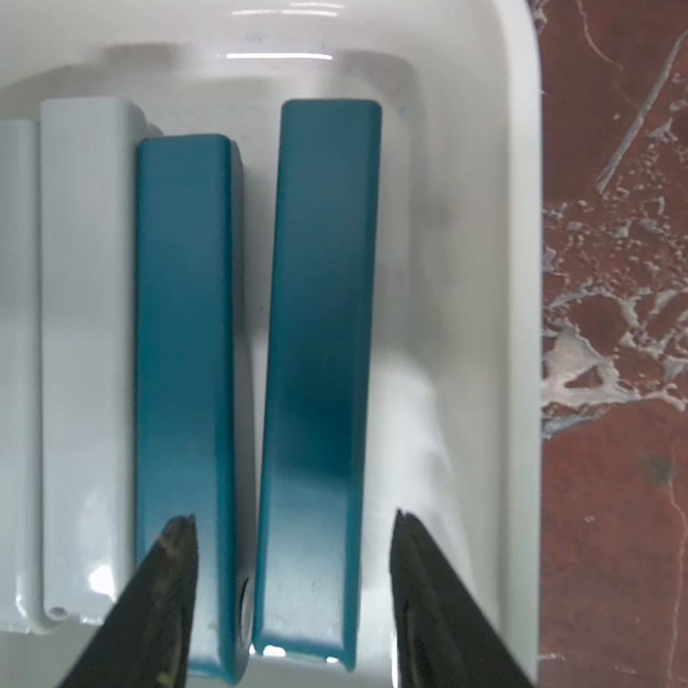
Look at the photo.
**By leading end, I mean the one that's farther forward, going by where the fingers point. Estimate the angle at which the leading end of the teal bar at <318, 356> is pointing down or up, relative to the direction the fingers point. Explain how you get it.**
Ends: upper <331, 99>; lower <303, 663>
Axis, lower to upper (right, down, forward): (0.06, -0.99, -0.10)
Fingers: (-0.08, -0.58, 0.81)
Result: Up by 61°

